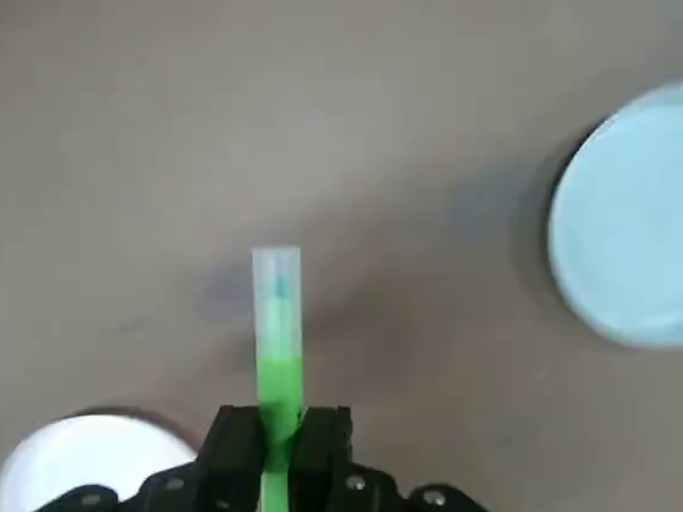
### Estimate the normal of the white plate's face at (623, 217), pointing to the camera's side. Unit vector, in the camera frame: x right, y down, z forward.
(0.10, 0.10, -0.99)

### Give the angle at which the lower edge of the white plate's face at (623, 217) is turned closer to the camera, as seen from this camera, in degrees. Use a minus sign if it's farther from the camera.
-3

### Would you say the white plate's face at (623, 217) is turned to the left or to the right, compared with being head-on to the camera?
To the right.

